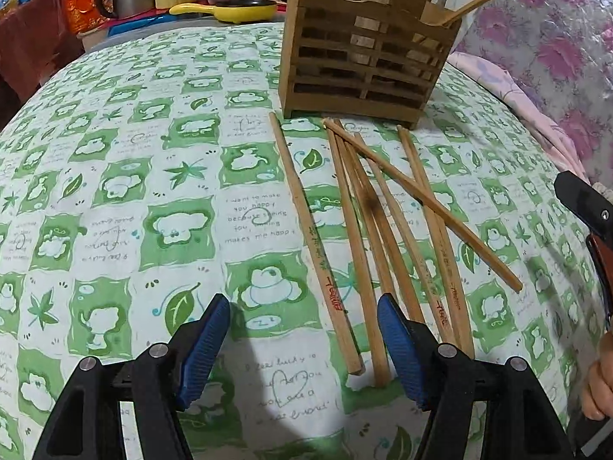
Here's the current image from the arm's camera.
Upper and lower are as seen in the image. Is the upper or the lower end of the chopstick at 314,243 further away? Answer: upper
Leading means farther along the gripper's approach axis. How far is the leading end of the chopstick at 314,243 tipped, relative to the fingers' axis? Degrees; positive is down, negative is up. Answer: -44
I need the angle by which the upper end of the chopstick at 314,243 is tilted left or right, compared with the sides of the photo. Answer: 18° left
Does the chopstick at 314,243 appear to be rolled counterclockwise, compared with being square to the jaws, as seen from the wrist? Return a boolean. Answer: true
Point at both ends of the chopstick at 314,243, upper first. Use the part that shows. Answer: 270,112 and 357,374
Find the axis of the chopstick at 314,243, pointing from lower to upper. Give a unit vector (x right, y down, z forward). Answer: x=-0.27, y=-0.83, z=0.49
